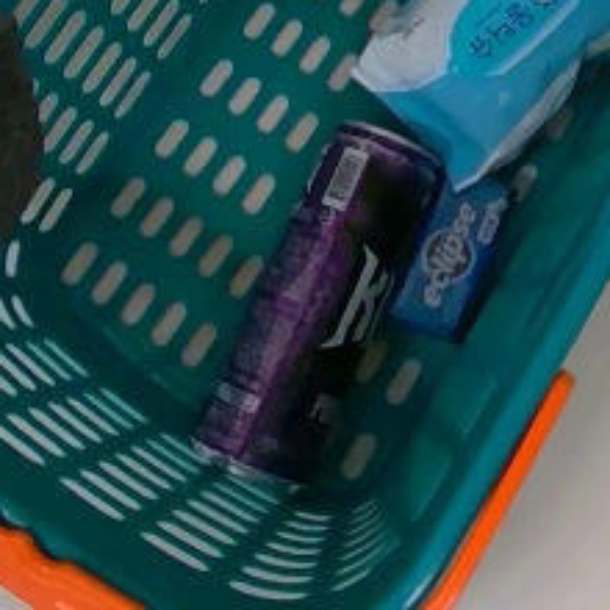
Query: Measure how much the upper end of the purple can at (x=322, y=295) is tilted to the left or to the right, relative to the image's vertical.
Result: right by 25°
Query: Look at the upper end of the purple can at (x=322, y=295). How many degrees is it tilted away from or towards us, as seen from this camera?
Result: away by 2°
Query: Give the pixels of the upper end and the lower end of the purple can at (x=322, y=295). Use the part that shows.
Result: (x=396, y=136) and (x=240, y=472)
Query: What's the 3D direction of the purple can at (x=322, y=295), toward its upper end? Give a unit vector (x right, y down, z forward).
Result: x=0.42, y=-0.91, z=0.03
